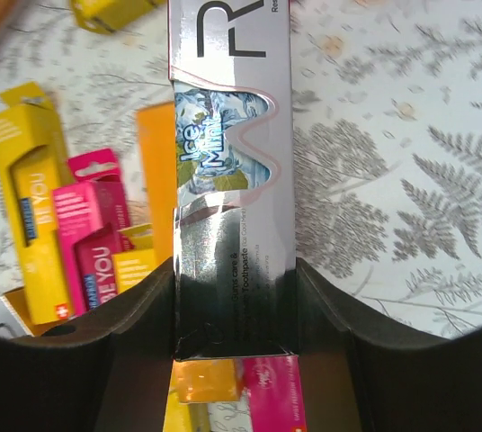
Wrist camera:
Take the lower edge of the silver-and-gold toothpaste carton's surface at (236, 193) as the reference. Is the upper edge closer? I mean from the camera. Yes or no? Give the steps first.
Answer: Normal (right, down, forward): x=0.05, y=-0.10, z=-0.99
Result: no
